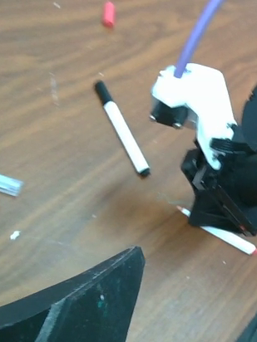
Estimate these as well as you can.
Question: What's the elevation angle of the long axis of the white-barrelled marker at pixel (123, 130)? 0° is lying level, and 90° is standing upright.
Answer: 0°

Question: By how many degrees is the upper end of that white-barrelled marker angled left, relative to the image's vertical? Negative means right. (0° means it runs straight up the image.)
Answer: 28

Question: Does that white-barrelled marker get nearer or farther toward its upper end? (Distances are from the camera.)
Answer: farther

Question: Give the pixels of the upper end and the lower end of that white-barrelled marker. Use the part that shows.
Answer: (96, 81) and (147, 175)

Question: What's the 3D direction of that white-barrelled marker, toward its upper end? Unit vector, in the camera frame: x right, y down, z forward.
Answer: x=-0.42, y=-0.86, z=0.29

